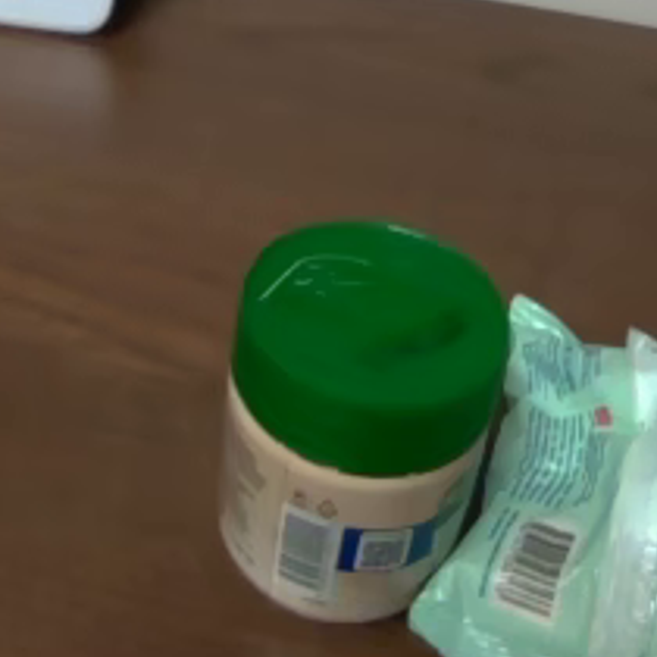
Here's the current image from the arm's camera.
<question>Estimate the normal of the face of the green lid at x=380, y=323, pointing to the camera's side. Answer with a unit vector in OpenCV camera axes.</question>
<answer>(0.09, -0.71, -0.70)</answer>
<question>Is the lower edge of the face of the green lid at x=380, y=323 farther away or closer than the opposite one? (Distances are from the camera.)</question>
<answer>Closer</answer>
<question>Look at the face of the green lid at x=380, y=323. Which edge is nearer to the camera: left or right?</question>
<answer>Left</answer>
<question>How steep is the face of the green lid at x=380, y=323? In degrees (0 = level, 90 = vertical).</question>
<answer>2°</answer>
